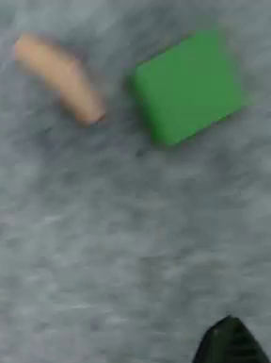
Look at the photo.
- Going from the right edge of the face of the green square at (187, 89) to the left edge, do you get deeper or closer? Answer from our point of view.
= closer
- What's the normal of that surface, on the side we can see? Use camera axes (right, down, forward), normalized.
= x=0.34, y=0.05, z=-0.94
